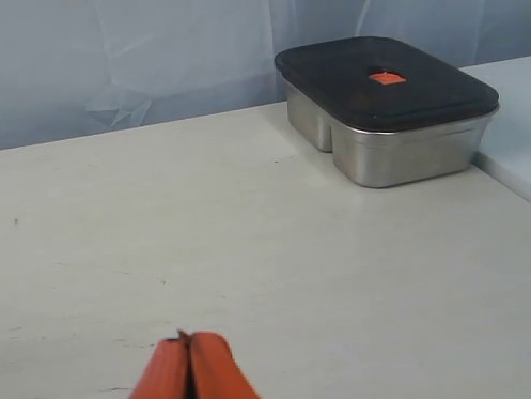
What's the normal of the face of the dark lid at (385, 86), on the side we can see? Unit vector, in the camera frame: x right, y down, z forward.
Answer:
[-0.03, -0.84, -0.54]
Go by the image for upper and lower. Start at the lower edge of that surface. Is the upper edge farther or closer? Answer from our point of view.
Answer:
farther
